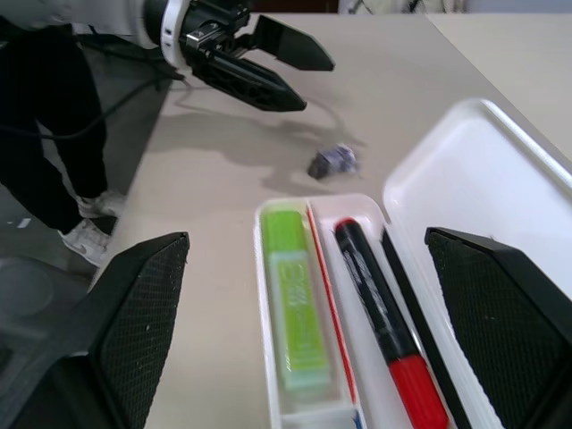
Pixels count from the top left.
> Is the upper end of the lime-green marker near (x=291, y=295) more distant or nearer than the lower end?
More distant.
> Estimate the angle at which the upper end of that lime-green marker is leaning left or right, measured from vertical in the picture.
Left by 8 deg.
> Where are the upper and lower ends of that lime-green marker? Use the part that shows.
(x=279, y=209) and (x=304, y=389)
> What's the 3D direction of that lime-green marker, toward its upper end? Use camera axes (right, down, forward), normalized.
(-0.11, -0.76, 0.65)
